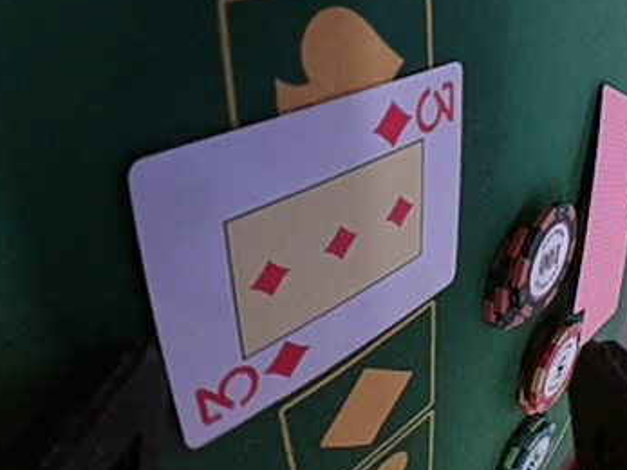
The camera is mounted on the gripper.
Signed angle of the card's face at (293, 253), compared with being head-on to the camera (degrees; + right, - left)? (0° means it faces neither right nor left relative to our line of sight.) 44
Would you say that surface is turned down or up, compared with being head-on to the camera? Down.
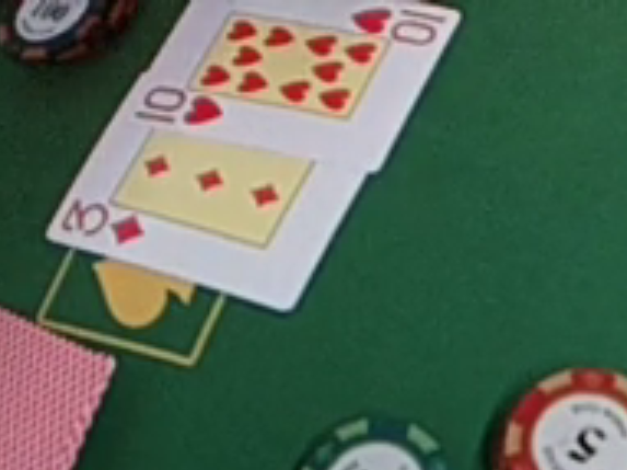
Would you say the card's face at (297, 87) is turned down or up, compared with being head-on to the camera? Up.
